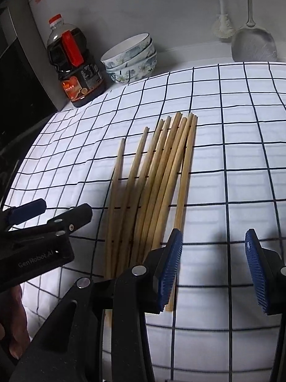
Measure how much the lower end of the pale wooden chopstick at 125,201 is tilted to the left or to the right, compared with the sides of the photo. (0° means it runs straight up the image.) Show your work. Ends: lower 112,276; upper 148,127
Result: to the left by 13 degrees
